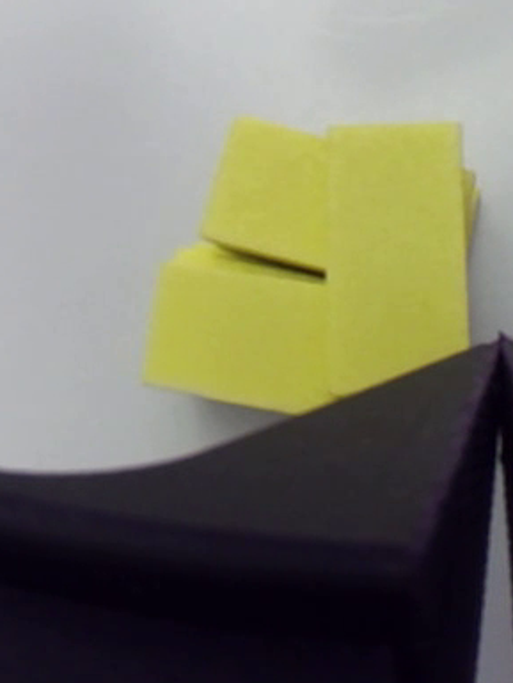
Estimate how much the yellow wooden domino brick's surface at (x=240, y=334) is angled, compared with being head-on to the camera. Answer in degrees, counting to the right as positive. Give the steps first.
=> Normal (right, down, forward): (-0.30, -0.11, -0.95)
Result: -19
